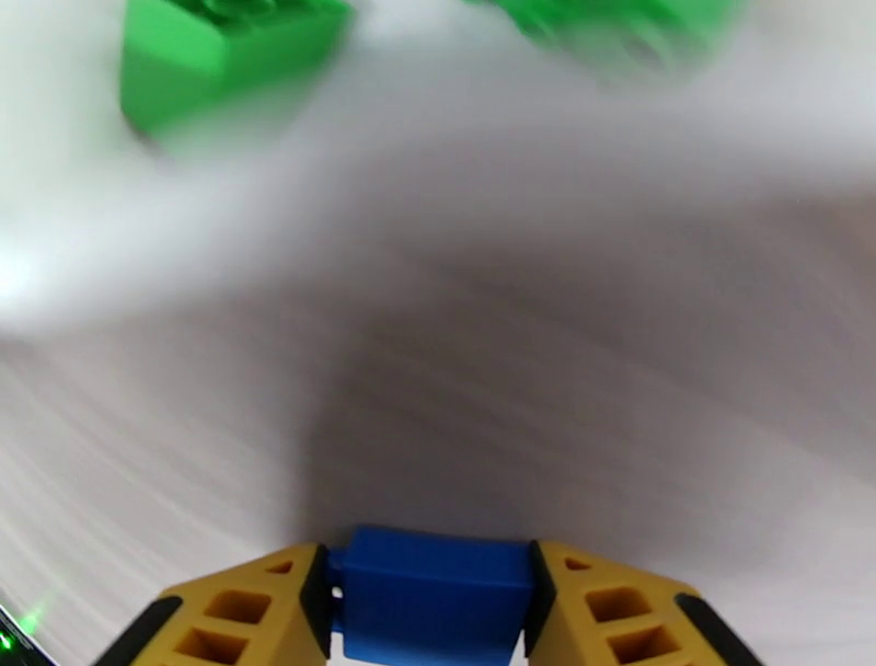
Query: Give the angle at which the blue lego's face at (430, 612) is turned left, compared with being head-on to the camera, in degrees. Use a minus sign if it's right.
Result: 7
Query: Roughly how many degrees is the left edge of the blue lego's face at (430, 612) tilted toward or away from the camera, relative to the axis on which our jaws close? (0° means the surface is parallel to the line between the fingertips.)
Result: 5 degrees away
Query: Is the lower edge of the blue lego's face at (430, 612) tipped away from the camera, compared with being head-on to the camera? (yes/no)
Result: yes
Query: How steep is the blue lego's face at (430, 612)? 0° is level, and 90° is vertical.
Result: 4 degrees
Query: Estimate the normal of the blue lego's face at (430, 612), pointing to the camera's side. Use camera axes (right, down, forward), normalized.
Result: x=-0.08, y=0.11, z=-0.99
